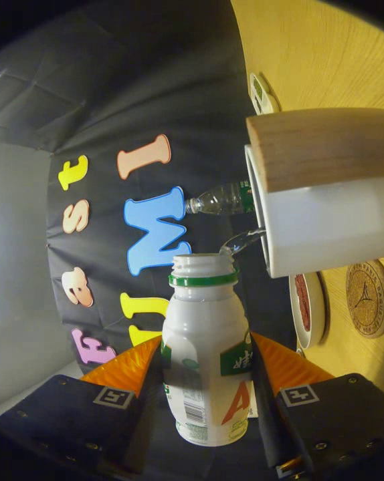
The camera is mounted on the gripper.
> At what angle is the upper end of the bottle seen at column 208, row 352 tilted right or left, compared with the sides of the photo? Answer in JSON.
{"direction": "left", "degrees": 6}
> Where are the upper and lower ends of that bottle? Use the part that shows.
column 198, row 254 and column 219, row 445
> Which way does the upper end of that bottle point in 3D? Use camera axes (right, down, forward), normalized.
(-0.06, -0.98, 0.16)
